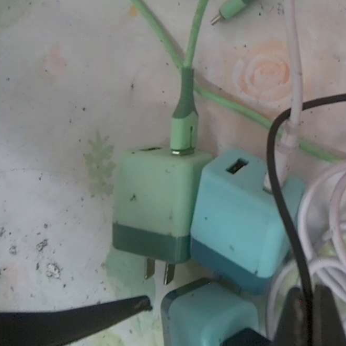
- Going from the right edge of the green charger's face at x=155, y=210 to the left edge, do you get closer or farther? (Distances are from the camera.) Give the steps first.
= Normal (right, down, forward): (-0.58, 0.15, -0.80)
Result: Farther
